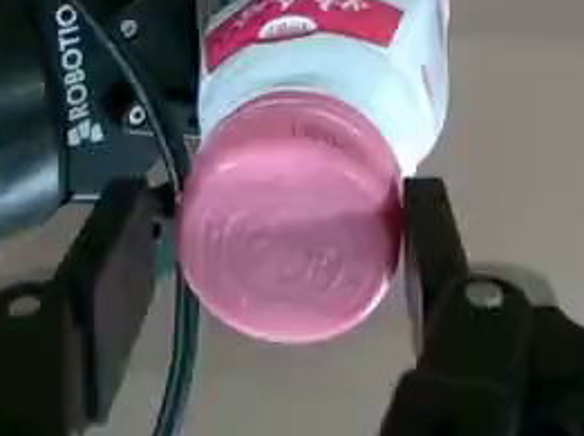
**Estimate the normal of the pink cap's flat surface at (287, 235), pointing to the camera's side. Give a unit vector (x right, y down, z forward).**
x=-0.11, y=0.42, z=-0.90

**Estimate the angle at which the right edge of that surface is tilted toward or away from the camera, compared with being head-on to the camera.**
toward by 8 degrees

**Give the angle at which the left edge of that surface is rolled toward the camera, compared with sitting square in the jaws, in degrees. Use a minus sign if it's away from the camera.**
-4

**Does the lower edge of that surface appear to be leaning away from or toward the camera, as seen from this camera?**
away

